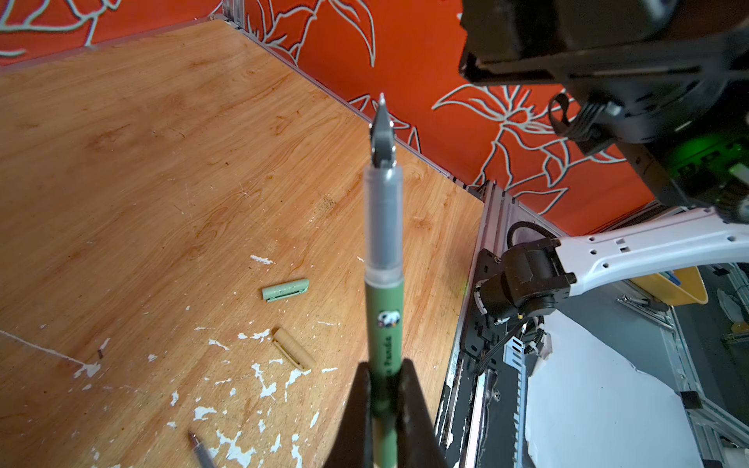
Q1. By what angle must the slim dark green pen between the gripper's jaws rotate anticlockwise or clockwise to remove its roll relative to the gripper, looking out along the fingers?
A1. Turn it 1 degree clockwise

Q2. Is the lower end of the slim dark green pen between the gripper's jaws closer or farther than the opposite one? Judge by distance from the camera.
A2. Farther

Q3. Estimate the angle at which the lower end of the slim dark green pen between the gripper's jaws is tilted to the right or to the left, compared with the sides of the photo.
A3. 1 degree to the right

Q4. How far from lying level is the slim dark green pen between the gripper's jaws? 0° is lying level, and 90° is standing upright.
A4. 43 degrees

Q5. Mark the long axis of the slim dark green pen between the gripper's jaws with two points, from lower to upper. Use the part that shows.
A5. [386, 467] and [382, 94]

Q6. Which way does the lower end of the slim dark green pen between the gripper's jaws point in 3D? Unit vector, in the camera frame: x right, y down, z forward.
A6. [0.02, 0.97, 0.26]

